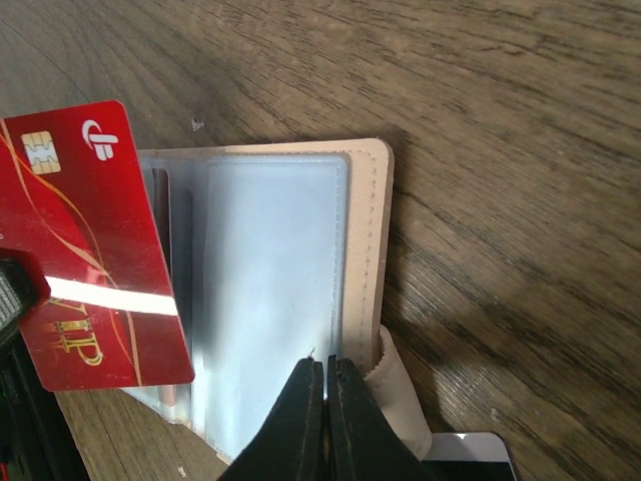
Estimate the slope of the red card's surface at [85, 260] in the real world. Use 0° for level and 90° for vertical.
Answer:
36 degrees
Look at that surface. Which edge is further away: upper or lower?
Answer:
lower
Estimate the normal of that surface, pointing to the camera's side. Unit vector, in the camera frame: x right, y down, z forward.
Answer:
[-0.07, 0.28, -0.96]
